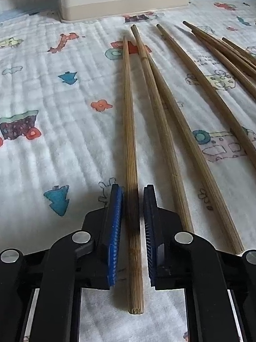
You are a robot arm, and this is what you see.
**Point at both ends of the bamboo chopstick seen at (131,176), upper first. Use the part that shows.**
(125,37) and (137,314)

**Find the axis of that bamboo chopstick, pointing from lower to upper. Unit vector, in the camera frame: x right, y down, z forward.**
(-0.03, -0.88, 0.48)

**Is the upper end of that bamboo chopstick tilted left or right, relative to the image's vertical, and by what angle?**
Left by 2 deg

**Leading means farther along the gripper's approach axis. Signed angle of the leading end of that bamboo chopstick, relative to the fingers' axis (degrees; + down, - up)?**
-37

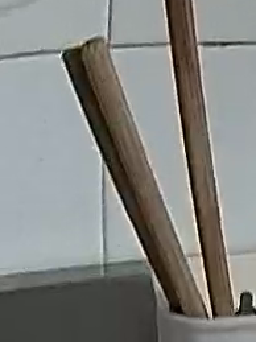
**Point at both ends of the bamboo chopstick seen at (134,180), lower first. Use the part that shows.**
(193,319) and (81,42)

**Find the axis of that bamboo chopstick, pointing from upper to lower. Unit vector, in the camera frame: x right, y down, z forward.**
(0.36, 0.82, 0.44)

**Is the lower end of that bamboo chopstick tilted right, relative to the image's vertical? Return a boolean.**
True

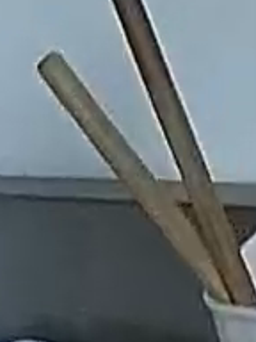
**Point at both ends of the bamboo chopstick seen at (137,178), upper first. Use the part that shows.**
(44,56) and (232,299)

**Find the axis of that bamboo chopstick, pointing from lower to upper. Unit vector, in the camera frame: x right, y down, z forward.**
(-0.60, -0.76, -0.25)

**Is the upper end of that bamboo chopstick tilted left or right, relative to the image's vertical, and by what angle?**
Left by 38 deg

